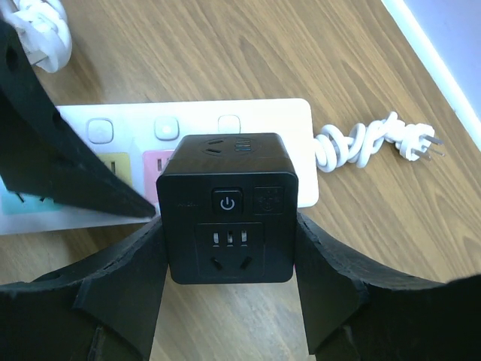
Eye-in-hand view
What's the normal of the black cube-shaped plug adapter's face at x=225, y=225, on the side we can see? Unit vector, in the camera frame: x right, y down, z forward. (0.02, 0.30, -0.95)
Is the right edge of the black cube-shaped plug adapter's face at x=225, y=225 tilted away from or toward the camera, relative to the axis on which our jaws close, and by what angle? 2° away.
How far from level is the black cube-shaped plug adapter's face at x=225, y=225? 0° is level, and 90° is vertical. 25°.
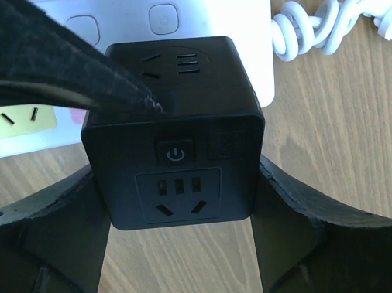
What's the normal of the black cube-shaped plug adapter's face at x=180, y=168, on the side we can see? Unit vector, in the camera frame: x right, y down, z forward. (0.09, 0.67, -0.74)
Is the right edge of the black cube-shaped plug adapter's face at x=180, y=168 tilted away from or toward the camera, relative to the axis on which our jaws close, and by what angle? 5° away.
